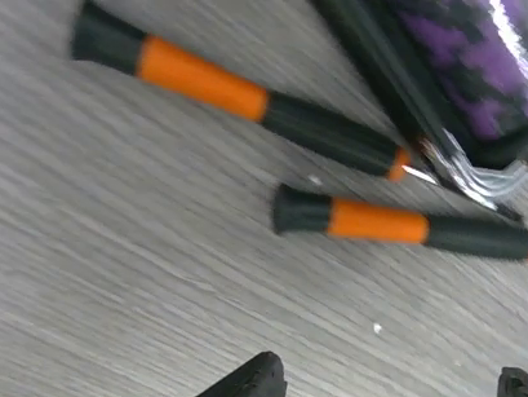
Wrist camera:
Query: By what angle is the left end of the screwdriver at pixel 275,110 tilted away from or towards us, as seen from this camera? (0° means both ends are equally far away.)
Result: 7 degrees towards
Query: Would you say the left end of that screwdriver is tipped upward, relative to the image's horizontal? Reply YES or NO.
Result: YES
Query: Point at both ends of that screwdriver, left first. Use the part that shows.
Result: 74,26 and 439,180
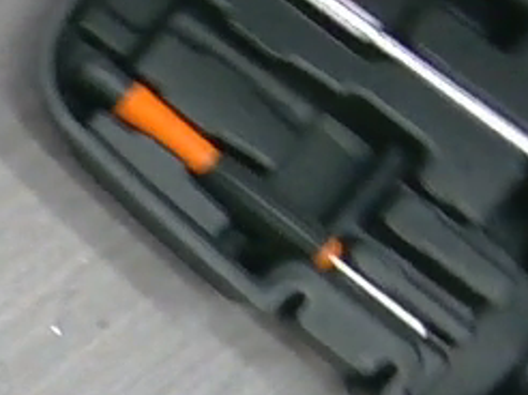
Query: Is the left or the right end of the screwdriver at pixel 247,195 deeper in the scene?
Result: Right
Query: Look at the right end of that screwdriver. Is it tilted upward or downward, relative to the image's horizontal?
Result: Down
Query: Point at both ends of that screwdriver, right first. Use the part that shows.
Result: 428,339 and 85,66
